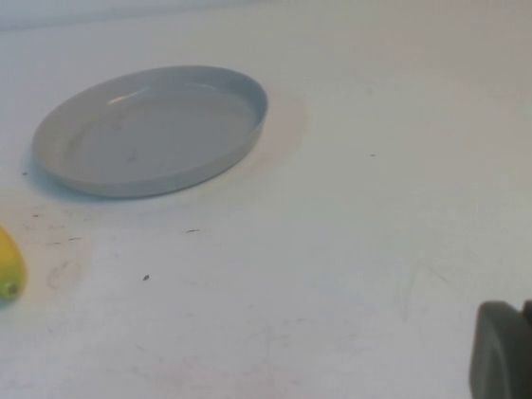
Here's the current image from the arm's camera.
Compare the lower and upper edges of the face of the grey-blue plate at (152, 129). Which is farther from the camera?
the upper edge
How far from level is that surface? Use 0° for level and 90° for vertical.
1°
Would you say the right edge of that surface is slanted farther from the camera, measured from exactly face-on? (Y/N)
N
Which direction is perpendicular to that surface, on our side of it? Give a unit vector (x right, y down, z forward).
[-0.07, -0.78, -0.62]
